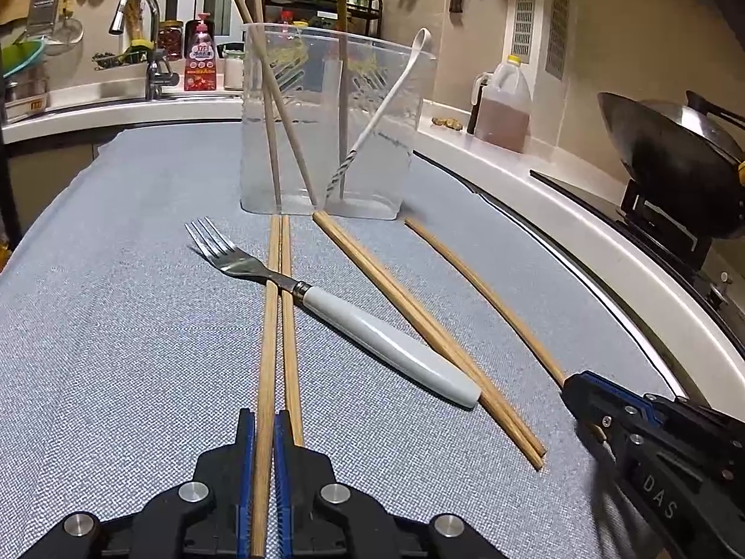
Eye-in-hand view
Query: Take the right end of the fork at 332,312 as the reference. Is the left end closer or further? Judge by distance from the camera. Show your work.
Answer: Ends: left 181,231; right 478,398
Axis, right to left (right, down, forward): x=-0.83, y=-0.40, z=0.38
Result: further
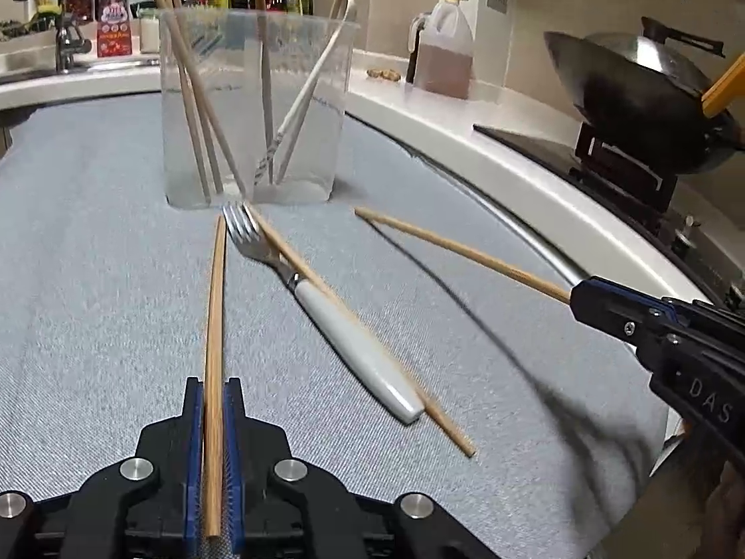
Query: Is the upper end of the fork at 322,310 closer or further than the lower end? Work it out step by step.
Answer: Ends: upper 220,208; lower 419,415
Axis, lower to upper (right, down, forward): x=-0.63, y=-0.51, z=0.59
Result: further
